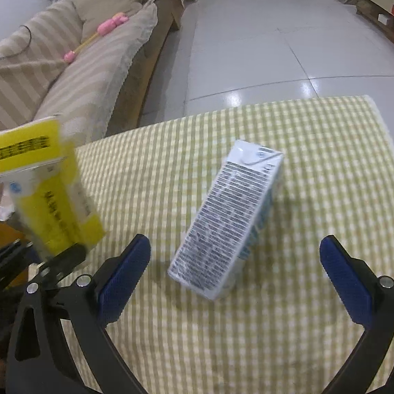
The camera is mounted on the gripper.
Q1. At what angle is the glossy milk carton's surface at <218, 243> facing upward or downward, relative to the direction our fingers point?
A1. Up by 42 deg.

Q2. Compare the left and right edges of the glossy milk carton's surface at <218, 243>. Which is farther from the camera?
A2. Left.

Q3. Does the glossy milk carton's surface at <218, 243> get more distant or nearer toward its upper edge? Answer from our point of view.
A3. More distant.

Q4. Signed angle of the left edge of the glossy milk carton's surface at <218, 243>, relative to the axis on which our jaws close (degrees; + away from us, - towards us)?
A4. 12

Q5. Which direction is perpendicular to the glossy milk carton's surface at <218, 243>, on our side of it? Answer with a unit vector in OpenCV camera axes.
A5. [-0.36, -0.37, -0.86]

